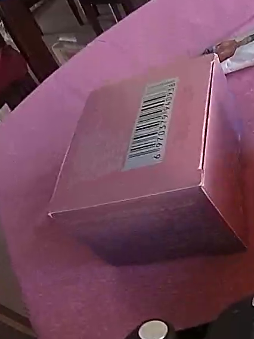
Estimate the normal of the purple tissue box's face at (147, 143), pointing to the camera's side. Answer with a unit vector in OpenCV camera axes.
(-0.52, -0.57, -0.64)
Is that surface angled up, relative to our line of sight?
Yes.
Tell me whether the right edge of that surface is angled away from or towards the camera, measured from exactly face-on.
Towards the camera.
